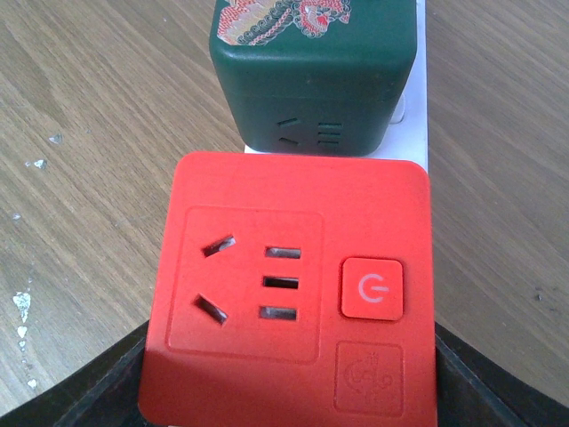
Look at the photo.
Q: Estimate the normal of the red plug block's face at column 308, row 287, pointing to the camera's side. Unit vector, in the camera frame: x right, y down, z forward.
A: x=-0.09, y=-0.25, z=-0.96
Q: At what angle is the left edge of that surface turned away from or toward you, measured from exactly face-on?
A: 1 degree away
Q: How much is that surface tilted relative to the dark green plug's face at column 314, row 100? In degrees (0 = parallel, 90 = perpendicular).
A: 89 degrees
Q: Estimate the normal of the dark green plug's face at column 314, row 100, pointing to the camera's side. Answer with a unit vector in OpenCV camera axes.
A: x=-0.07, y=0.96, z=-0.26
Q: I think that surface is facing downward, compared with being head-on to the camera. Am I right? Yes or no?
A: Yes
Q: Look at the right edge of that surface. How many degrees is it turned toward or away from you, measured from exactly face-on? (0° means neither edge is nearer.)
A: 4 degrees toward
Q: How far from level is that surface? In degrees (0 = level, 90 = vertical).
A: 89 degrees
